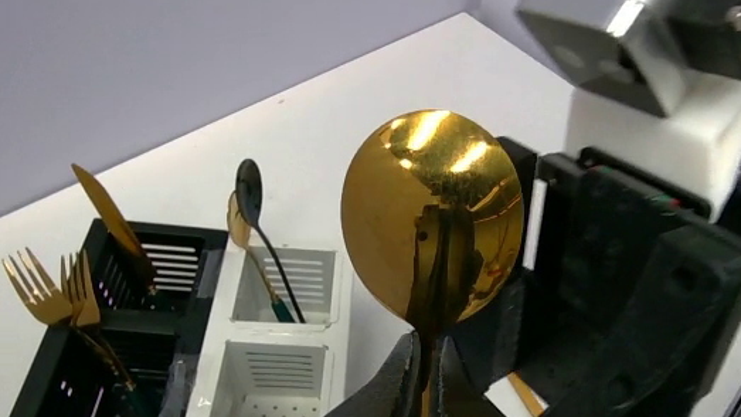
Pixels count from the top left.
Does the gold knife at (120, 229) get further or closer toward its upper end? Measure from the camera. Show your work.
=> Ends: upper (76, 162); lower (160, 290)
Axis, lower to upper (right, down, forward): [-0.33, -0.87, -0.37]
Result: Closer
